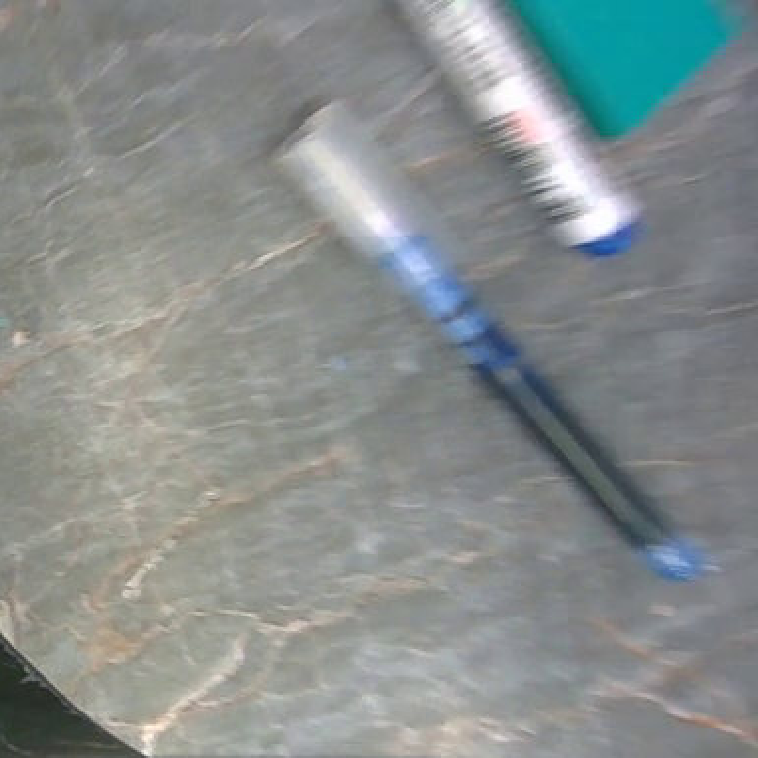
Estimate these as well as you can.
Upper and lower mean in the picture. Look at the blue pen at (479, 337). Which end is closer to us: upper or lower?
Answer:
Upper
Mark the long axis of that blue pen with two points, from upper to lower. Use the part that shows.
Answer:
(299, 125) and (685, 580)
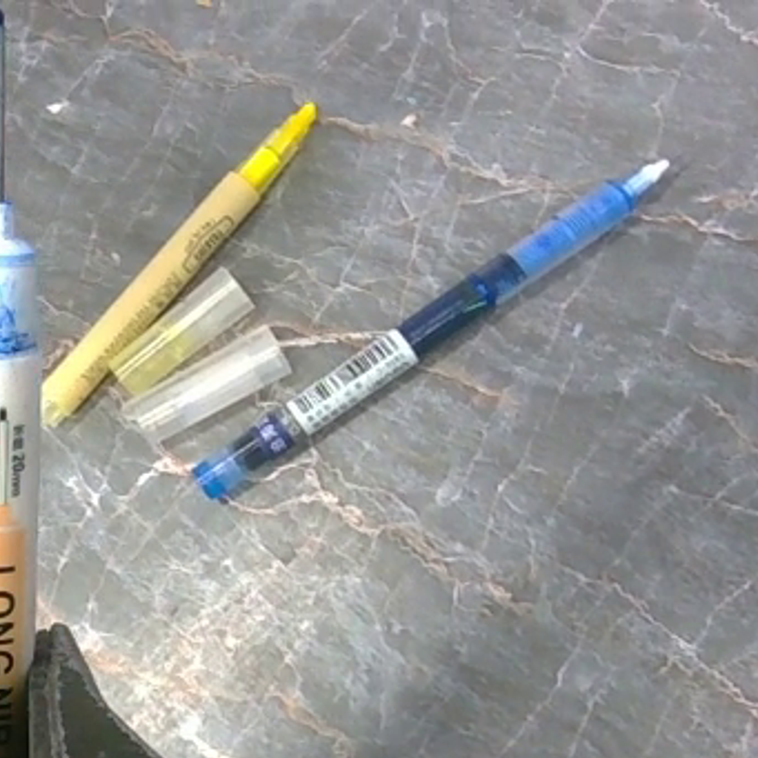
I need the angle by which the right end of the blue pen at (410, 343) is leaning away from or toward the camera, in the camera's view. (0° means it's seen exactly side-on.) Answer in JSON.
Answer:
{"direction": "away", "degrees": 7}
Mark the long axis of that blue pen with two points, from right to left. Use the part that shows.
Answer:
(669, 164) and (200, 487)
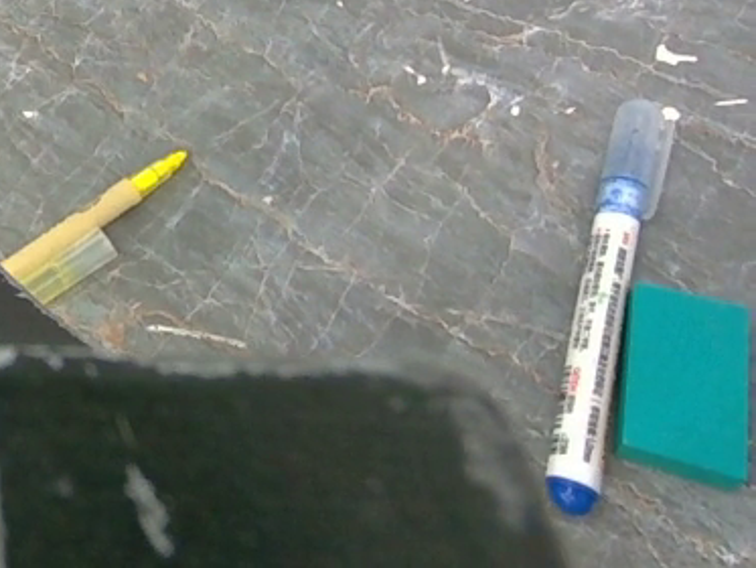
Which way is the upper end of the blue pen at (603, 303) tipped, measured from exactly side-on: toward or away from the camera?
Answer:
Away
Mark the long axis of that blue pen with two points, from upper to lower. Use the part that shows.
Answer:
(642, 100) and (564, 512)
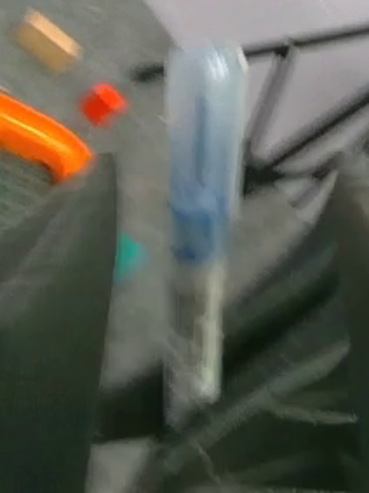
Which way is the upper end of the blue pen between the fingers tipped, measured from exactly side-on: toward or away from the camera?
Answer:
Toward
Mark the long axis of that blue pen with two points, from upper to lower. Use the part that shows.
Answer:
(208, 46) and (191, 424)
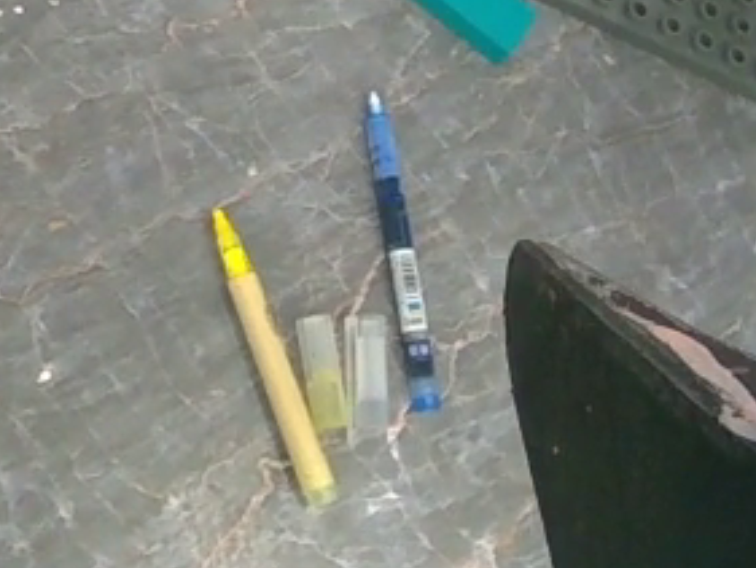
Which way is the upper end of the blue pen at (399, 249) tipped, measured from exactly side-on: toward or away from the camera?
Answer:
Away
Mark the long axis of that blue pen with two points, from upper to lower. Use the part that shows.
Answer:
(371, 93) and (428, 411)
